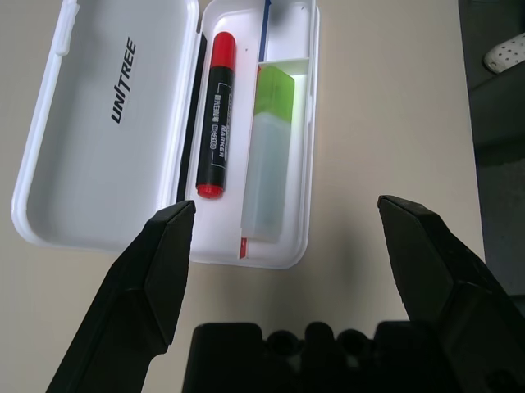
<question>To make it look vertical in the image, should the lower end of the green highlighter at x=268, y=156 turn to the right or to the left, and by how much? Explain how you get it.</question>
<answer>Ends: lower x=260, y=241; upper x=277, y=67
Result: turn it to the right by 6 deg</answer>
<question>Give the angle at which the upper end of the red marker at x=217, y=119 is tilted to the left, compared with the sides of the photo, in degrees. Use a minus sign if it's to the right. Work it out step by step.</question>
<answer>Ends: upper x=228, y=32; lower x=207, y=198
Result: -7</answer>
